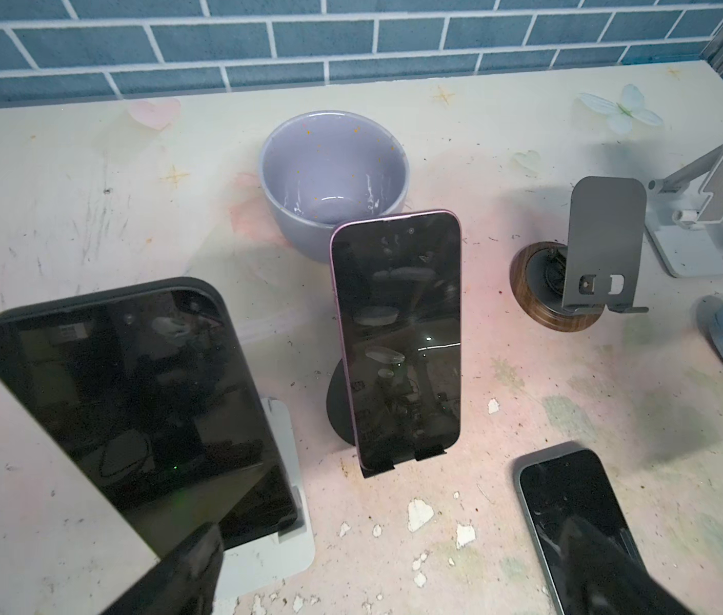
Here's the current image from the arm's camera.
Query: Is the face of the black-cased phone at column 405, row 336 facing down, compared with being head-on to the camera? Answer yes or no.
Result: yes
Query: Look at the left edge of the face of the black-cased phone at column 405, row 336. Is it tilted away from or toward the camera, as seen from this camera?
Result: toward the camera
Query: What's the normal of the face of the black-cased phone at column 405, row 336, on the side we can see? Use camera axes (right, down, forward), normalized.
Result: x=0.21, y=0.31, z=-0.93
